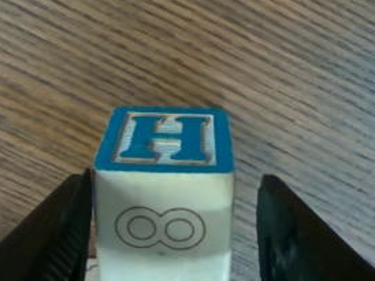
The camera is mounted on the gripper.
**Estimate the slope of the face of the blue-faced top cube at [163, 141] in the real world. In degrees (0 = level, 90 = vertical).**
90 degrees

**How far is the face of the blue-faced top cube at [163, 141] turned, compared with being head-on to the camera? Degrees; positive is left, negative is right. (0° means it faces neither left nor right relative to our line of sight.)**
0

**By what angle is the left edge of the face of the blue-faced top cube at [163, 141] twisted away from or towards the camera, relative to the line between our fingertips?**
0 degrees

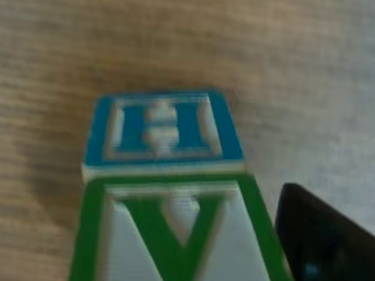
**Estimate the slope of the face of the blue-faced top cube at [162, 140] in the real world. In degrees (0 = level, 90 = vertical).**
88 degrees

